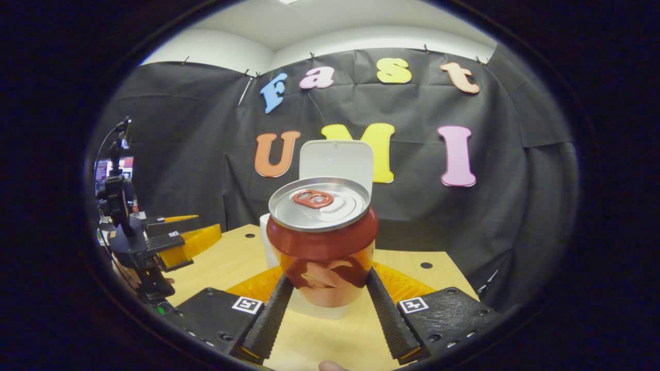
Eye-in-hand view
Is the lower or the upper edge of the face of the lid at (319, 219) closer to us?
the lower edge
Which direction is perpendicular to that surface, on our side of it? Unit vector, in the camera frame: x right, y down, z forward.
[-0.06, -0.83, -0.56]
